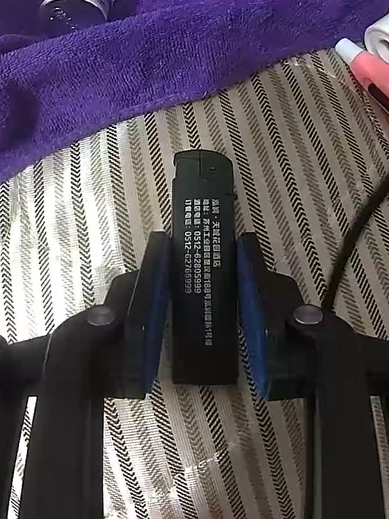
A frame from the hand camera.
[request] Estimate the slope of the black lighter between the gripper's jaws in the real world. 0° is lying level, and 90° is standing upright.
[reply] 1 degree
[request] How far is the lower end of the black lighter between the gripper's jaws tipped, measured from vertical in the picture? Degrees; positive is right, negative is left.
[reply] 1
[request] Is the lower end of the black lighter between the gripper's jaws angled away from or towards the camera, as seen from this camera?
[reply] towards the camera
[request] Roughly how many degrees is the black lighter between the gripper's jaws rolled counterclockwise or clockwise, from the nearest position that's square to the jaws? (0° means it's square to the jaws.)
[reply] counterclockwise by 1 degree
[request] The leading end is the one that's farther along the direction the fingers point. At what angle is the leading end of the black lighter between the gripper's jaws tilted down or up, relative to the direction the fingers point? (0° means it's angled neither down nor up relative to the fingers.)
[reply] up by 47 degrees
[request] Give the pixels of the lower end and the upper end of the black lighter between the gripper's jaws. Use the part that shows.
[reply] (206, 384) and (203, 150)
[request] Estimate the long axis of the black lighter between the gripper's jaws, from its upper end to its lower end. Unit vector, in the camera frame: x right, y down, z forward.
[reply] [0.00, 0.98, -0.18]
